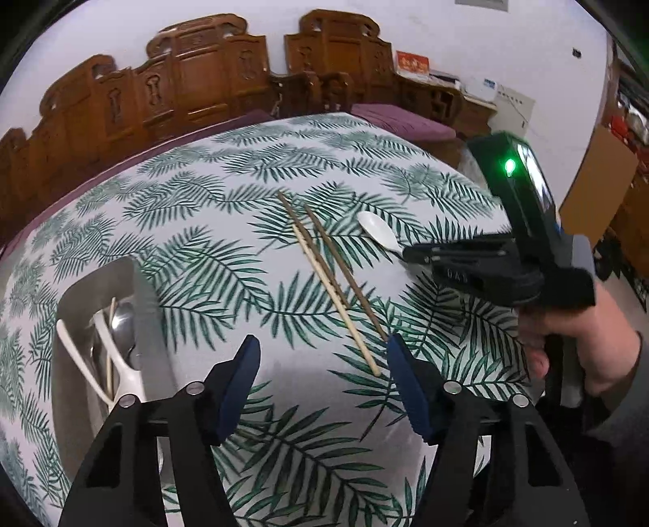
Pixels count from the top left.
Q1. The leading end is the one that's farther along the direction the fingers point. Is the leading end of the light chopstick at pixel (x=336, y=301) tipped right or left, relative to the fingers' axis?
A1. left

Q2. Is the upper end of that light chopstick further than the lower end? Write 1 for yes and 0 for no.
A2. 1

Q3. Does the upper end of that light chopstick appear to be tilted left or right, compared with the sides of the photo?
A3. left

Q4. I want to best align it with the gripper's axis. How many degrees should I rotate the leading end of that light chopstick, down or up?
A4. turn it down by 36 degrees

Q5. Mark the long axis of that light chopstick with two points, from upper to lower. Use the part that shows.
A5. (x=293, y=225) and (x=379, y=376)

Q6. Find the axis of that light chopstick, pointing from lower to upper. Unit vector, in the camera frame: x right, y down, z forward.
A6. (-0.42, -0.69, 0.60)

